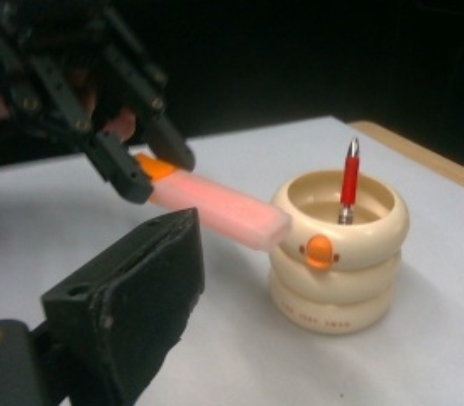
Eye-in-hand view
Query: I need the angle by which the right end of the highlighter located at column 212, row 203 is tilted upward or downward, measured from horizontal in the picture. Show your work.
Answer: Ends: right column 284, row 238; left column 130, row 164
Result: 26 deg down
